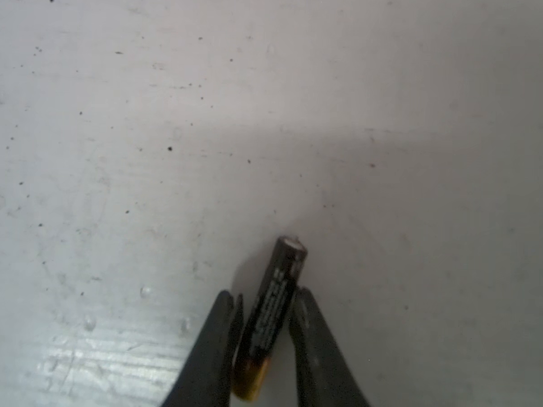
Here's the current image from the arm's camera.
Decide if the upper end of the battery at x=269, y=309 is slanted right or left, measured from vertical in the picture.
Right
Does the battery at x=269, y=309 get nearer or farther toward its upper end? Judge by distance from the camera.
Nearer
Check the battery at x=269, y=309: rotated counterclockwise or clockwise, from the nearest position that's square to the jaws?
Clockwise
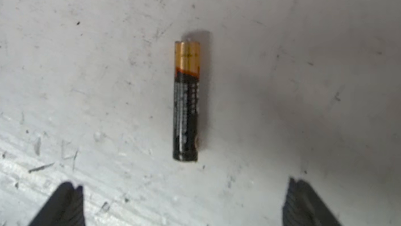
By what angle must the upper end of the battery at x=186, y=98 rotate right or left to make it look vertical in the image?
Turn it left by 2°
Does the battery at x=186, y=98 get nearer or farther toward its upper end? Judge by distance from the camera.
Nearer
